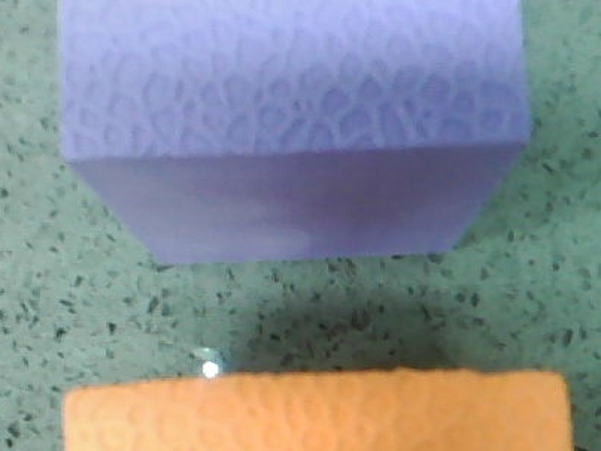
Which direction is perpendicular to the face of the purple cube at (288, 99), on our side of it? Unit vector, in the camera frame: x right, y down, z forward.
(-0.04, -0.25, -0.97)
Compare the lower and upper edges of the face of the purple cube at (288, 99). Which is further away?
upper
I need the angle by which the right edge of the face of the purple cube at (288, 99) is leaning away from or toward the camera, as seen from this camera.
3 degrees toward
